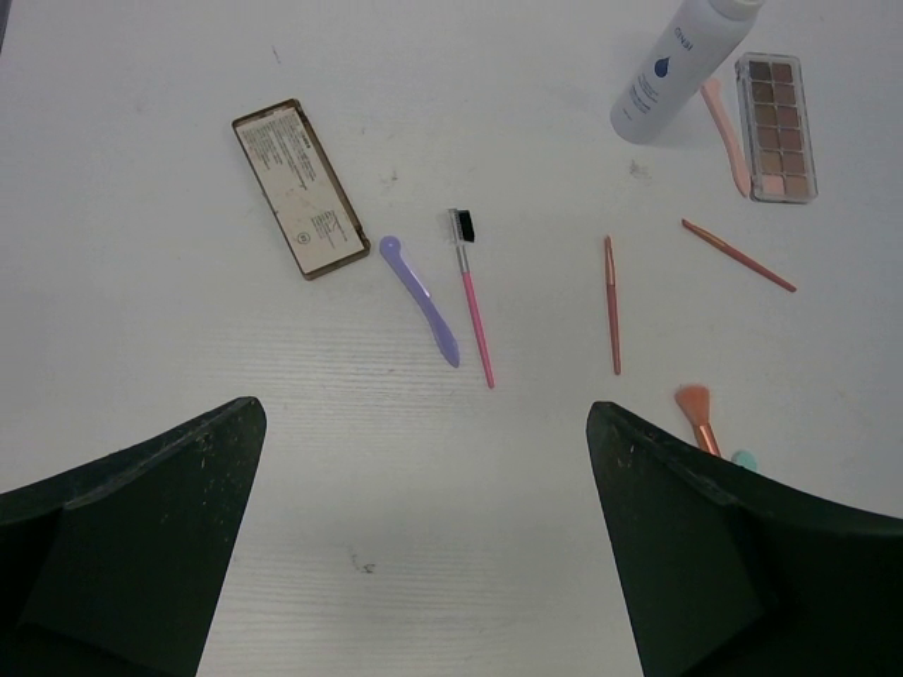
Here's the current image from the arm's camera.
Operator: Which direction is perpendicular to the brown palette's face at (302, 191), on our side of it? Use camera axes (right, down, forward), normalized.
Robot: (0.12, -0.20, -0.97)
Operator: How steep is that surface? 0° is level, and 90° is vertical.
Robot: 0 degrees
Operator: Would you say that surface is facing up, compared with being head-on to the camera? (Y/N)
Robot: Y
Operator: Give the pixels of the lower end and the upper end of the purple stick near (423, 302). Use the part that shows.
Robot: (461, 365) and (383, 237)
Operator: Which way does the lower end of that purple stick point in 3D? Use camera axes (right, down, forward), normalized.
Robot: (0.52, 0.85, -0.10)
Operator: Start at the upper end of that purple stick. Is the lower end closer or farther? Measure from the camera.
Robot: closer
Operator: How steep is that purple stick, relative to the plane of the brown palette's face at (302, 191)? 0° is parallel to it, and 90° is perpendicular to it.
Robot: 1 degree
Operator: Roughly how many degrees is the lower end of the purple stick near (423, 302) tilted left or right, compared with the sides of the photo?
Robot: right by 31 degrees
